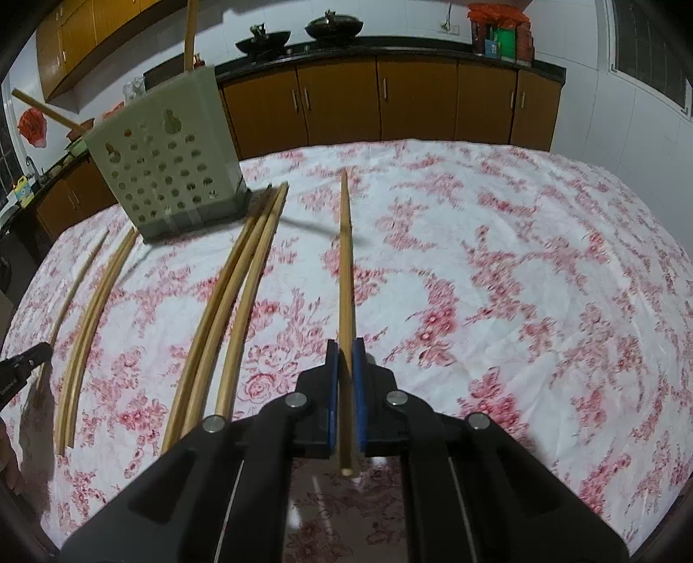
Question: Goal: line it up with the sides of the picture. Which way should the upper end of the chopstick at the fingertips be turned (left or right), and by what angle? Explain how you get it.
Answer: Ends: upper (x=345, y=169); lower (x=346, y=476)
Result: 0°

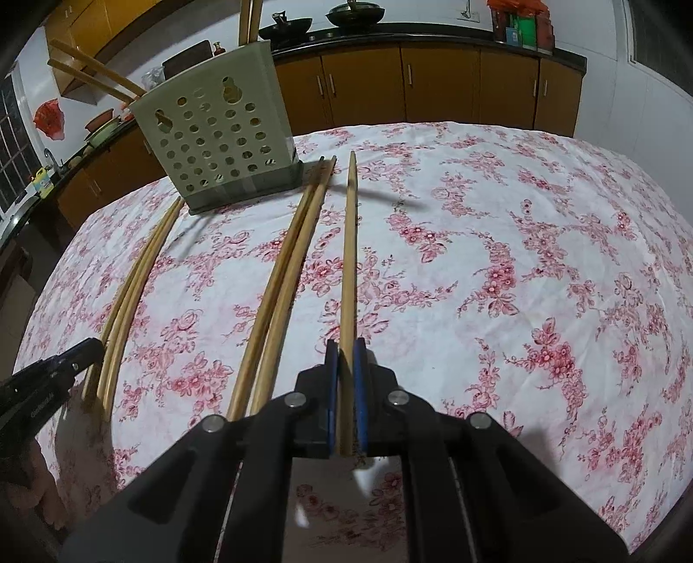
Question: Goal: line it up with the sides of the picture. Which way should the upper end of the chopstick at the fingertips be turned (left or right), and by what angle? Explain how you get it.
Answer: Ends: upper (x=352, y=150); lower (x=343, y=456)
Result: Turn it left by 2°

